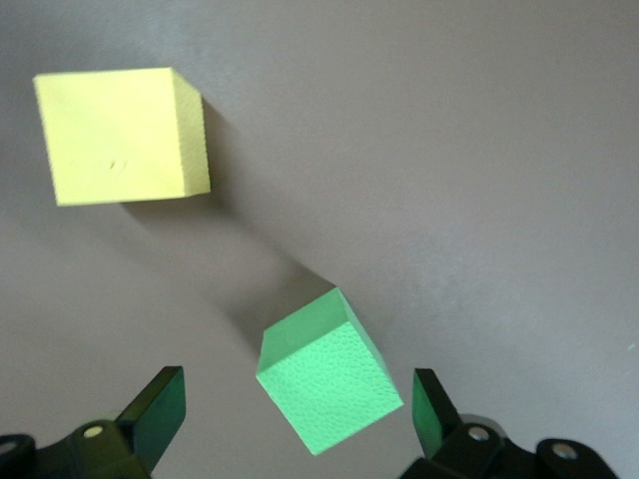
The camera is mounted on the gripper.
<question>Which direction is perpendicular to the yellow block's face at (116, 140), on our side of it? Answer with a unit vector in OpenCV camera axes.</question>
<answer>(0.06, 0.18, -0.98)</answer>
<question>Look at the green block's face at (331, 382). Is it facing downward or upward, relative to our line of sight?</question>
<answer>Down</answer>
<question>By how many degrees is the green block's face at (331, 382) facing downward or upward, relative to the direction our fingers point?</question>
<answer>Down by 5 deg</answer>
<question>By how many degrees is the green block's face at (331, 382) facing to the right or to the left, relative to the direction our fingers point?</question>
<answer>Right by 4 deg</answer>
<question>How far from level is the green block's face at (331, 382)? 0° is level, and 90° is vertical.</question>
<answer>1 deg</answer>
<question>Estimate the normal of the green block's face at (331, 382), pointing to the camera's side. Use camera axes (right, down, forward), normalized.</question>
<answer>(0.05, 0.16, -0.99)</answer>
